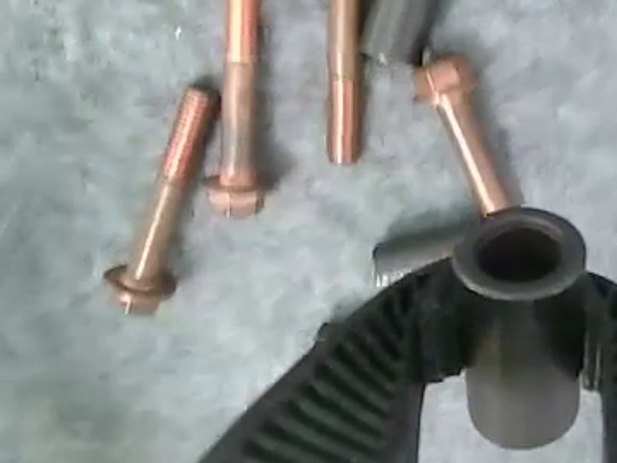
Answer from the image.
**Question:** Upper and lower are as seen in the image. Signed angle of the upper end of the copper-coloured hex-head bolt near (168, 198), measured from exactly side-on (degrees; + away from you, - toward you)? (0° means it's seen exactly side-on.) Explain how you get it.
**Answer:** Ends: upper (204, 89); lower (130, 313)
Axis, lower to upper (right, down, forward): [0.30, -0.86, -0.40]
Result: -25

